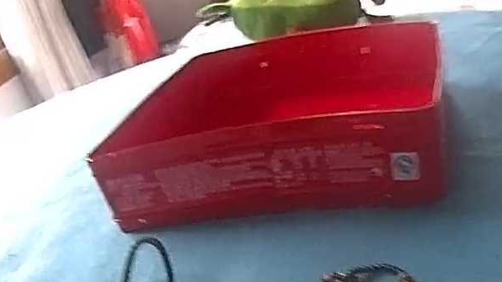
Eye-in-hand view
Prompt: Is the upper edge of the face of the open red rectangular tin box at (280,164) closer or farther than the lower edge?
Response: Closer.

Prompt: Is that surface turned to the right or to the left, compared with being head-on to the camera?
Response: Left.

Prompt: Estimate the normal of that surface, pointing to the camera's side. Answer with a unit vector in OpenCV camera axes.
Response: (-0.28, 0.43, -0.86)

